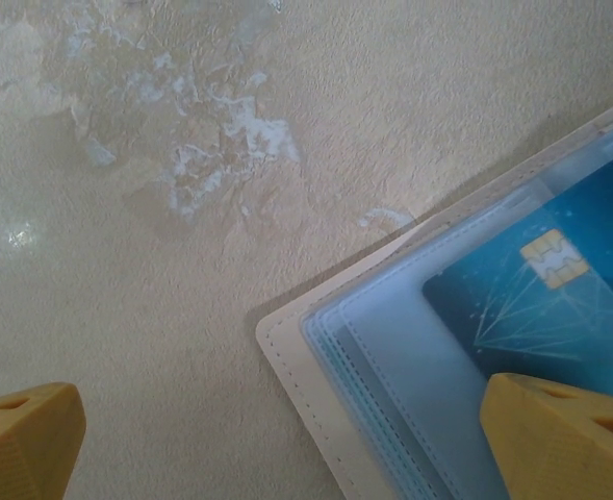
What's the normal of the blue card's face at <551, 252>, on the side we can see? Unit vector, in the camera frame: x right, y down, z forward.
(-0.28, -0.22, -0.93)
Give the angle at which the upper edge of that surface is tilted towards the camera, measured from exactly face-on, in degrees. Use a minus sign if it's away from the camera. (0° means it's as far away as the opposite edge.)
-13
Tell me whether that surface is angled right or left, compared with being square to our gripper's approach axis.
left
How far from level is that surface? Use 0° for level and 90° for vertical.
13°
